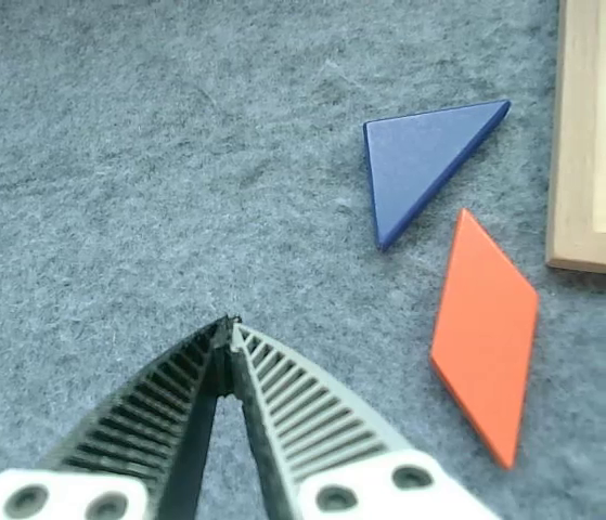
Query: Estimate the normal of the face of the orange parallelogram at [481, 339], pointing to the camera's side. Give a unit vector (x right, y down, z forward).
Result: [-0.18, -0.32, -0.93]
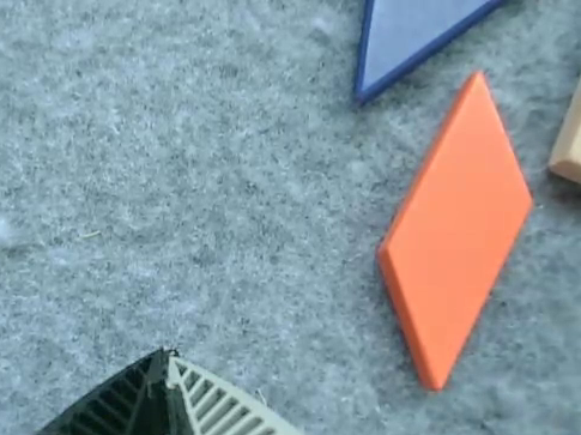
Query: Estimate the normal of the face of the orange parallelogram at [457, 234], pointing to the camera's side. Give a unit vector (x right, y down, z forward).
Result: [0.12, -0.21, -0.97]
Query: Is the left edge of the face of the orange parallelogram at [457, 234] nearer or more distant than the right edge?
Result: nearer
